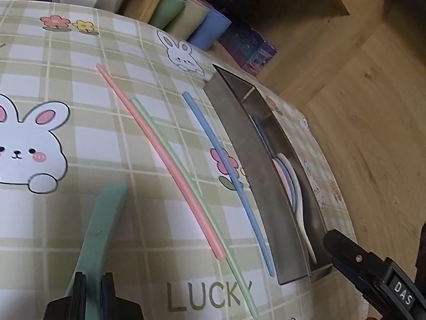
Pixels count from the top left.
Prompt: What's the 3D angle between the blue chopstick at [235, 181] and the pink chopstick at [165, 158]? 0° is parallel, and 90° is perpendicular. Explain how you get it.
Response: Ends: upper [184, 92]; lower [272, 276]
Axis, lower to upper (right, down, forward): (-0.44, -0.83, 0.34)
Other ends: upper [97, 64]; lower [223, 259]
Other axis, lower to upper: (-0.55, -0.81, 0.20)
Result: 10 deg.

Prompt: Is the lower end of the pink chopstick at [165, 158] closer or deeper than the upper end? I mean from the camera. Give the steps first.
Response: Ends: lower [223, 259]; upper [97, 64]
Axis, upper to lower (right, down, forward): (0.55, 0.81, -0.20)
Result: Closer.

